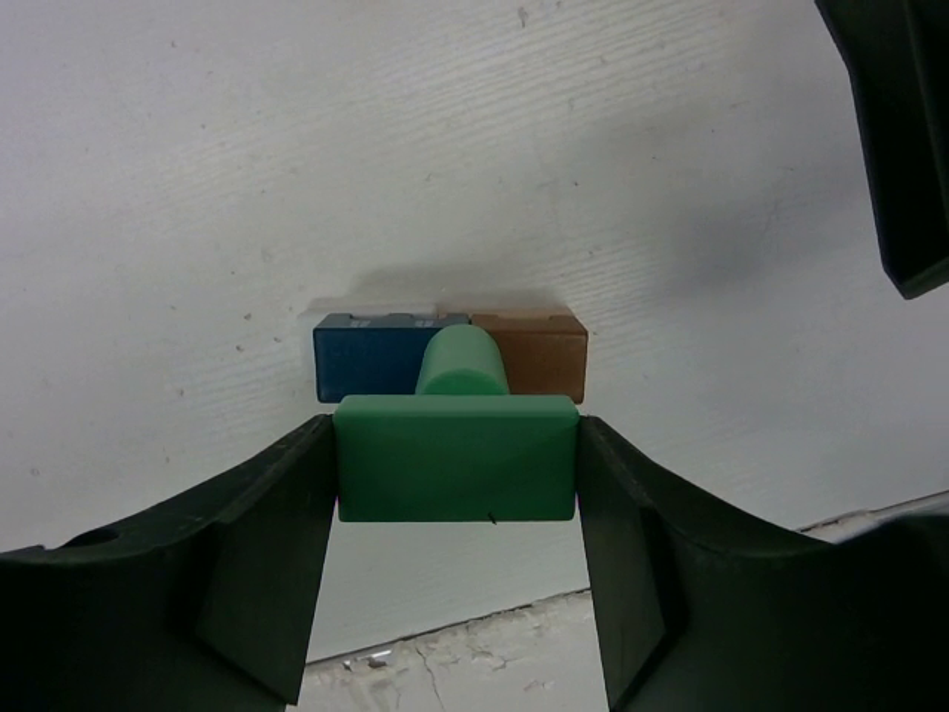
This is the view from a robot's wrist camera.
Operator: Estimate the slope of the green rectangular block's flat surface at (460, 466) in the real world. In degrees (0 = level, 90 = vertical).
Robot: 6 degrees
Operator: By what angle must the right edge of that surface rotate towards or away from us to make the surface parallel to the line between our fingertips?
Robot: Turn it away from us by 2 degrees
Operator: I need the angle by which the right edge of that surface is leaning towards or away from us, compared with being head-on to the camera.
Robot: Towards us by 3 degrees
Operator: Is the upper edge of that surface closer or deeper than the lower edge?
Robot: Closer
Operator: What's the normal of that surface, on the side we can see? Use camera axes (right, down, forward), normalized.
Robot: [-0.03, 0.21, -0.98]
